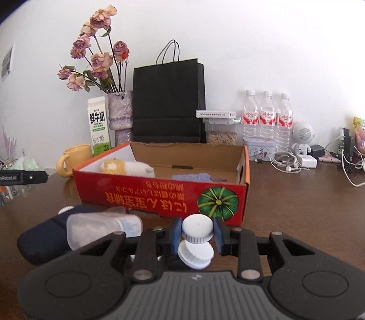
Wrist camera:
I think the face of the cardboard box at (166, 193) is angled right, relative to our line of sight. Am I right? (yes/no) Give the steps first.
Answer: Normal (right, down, forward): x=-0.29, y=0.35, z=-0.89
Result: No
